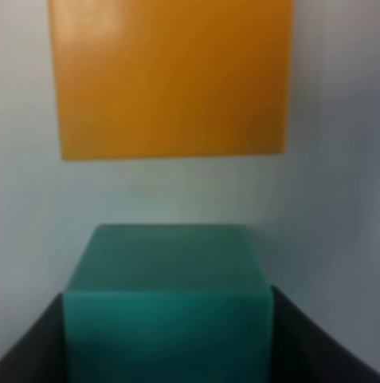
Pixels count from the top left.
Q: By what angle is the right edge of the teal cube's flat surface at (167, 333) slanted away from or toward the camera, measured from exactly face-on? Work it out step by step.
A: Normal (right, down, forward): [0.08, 0.22, -0.97]
Result: Away by 2 degrees.
